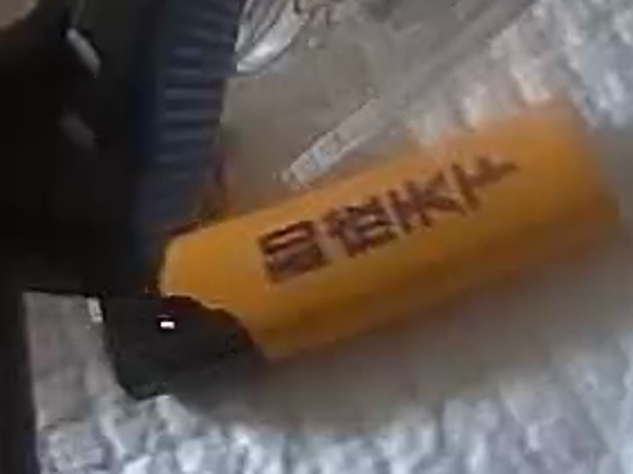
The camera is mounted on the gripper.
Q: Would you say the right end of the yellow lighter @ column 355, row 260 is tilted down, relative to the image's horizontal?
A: No.
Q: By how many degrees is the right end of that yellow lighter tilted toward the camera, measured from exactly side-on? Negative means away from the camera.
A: 6
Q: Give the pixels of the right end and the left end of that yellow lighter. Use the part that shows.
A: column 602, row 157 and column 103, row 343
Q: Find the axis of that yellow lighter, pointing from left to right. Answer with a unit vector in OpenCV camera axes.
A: [0.92, -0.37, -0.12]
